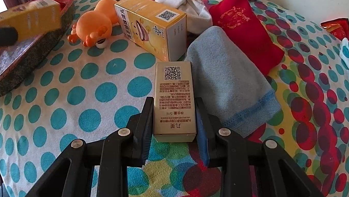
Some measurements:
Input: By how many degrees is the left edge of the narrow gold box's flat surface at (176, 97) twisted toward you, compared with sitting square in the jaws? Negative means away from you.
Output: -3
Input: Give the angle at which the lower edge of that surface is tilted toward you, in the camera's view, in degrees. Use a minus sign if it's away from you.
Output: 25
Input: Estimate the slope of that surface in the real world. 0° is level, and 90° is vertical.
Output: 2°
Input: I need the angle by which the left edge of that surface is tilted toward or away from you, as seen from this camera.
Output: Away by 3°
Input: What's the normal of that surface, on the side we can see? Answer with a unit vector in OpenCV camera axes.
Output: (-0.05, -0.43, -0.90)
